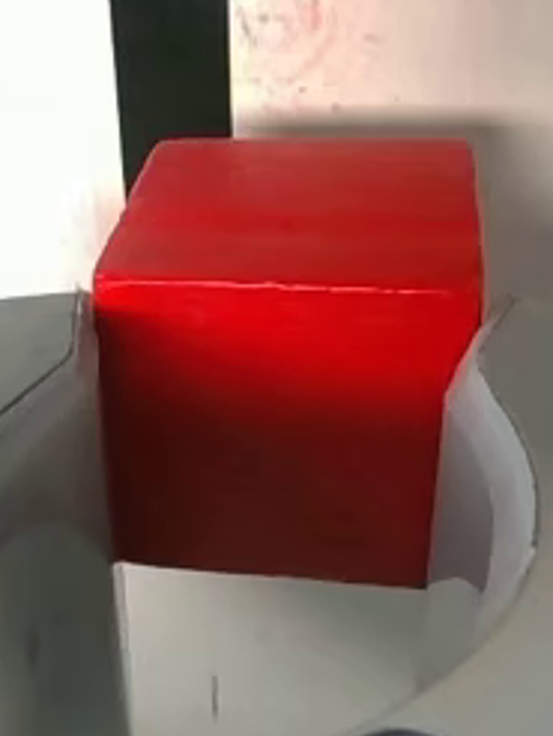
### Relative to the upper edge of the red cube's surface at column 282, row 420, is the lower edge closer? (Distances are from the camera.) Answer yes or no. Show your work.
Normal (right, down, forward): x=-0.12, y=0.44, z=-0.89
Result: No.

